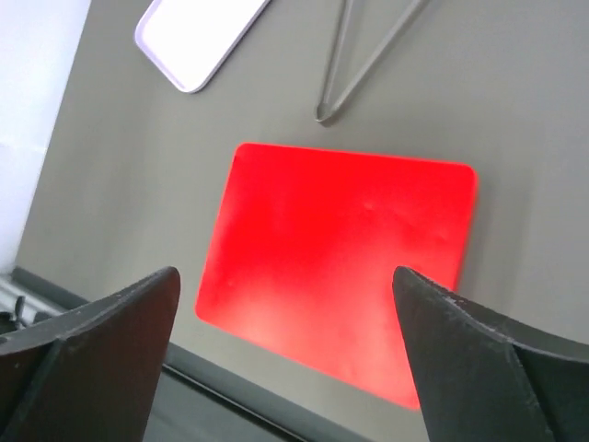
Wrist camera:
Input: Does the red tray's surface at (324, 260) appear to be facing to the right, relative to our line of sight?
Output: no
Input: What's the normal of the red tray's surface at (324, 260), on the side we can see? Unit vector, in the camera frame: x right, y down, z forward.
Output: (-0.45, -0.20, -0.87)
